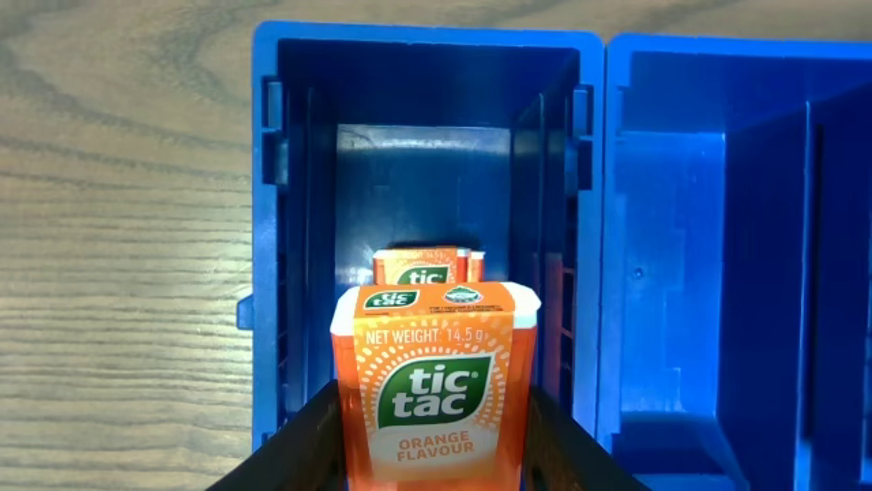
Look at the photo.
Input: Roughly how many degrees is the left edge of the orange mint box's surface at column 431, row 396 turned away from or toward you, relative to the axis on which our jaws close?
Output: toward me by 7°
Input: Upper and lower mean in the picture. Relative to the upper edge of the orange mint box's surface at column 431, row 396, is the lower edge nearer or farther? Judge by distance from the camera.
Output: farther
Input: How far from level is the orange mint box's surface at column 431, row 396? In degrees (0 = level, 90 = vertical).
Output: 12°
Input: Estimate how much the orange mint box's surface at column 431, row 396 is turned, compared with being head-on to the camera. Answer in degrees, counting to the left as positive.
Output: -4
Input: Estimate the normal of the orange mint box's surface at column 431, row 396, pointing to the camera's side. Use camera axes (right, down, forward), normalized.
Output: [0.07, 0.21, -0.98]
